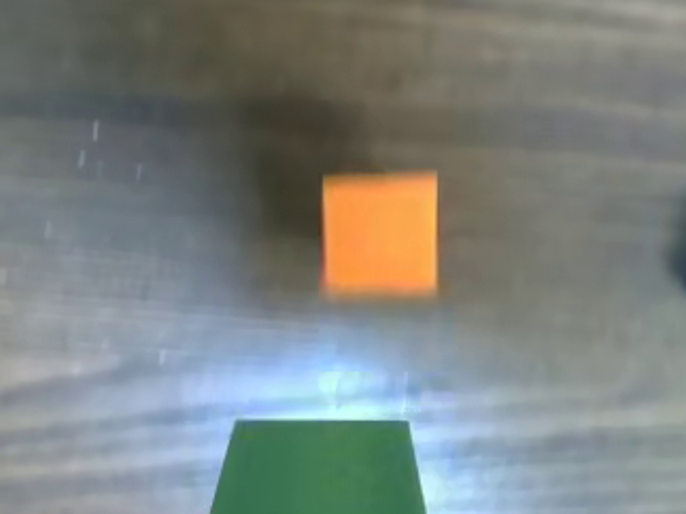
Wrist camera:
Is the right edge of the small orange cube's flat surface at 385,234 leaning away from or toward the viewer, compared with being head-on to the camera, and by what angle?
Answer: 2° toward the viewer
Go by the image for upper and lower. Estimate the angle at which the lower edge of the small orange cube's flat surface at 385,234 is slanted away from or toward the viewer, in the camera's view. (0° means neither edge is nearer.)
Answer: 4° away from the viewer
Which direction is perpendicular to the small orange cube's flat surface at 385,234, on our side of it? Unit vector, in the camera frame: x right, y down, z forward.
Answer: x=-0.09, y=0.11, z=-0.99
